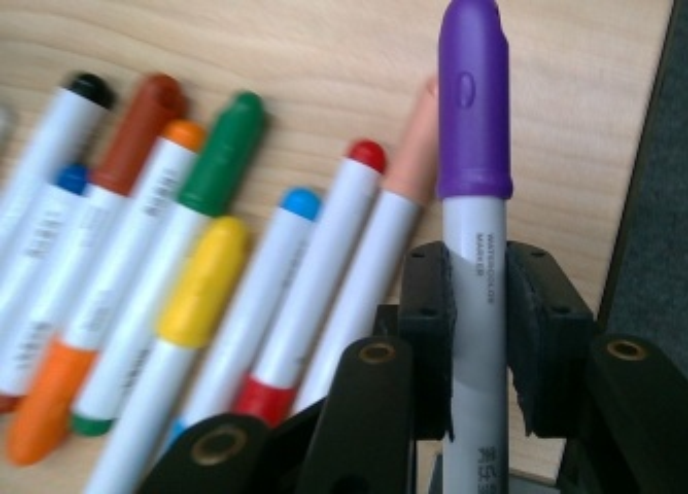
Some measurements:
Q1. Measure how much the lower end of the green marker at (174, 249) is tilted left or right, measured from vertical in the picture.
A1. left by 28°

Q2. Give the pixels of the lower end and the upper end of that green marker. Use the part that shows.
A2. (78, 433) and (255, 95)

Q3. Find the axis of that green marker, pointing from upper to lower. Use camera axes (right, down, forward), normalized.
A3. [-0.45, 0.89, 0.05]

